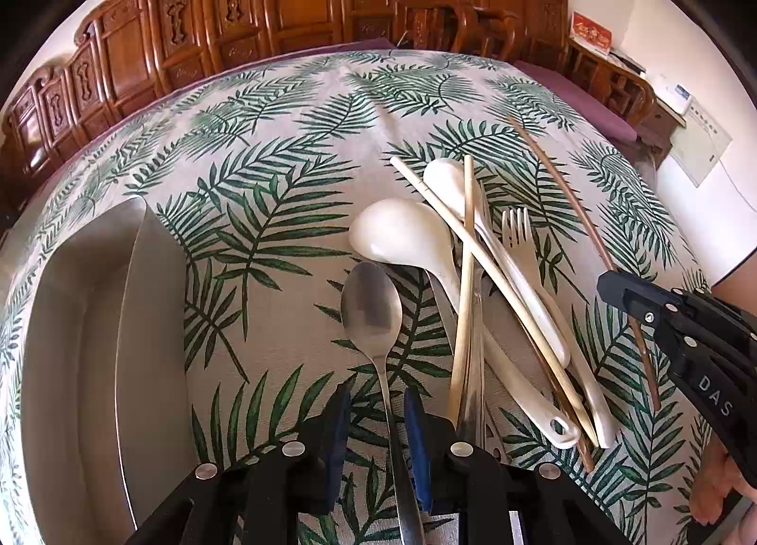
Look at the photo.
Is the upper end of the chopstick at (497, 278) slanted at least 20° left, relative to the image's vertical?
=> Yes.
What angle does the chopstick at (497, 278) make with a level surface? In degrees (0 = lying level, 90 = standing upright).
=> 13°.
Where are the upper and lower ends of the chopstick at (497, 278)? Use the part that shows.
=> (392, 157) and (582, 413)
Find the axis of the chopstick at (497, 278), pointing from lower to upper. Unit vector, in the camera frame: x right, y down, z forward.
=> x=-0.60, y=-0.77, z=0.21
